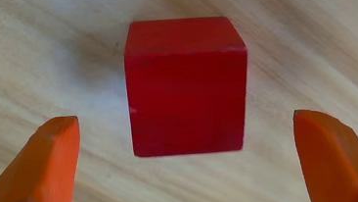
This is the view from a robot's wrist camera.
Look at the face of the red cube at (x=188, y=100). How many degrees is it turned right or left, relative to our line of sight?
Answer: right by 5°
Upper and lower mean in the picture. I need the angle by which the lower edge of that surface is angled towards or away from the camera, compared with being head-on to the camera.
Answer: away by 26°
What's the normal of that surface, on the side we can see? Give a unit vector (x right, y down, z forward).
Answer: [0.06, 0.43, -0.90]
